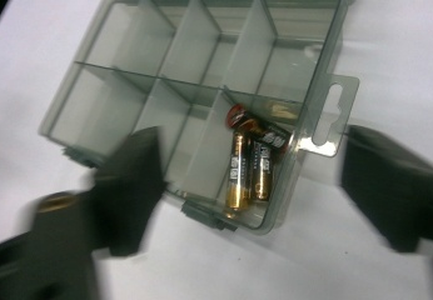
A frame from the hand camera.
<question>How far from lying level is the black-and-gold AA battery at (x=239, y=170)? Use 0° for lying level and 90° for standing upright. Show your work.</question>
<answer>Ends: lower (x=236, y=210); upper (x=242, y=132)
Axis, upper to lower (right, down, forward): [-0.11, 0.93, -0.34]
Up: [-0.45, -0.27, -0.85]
Result: 5°</answer>
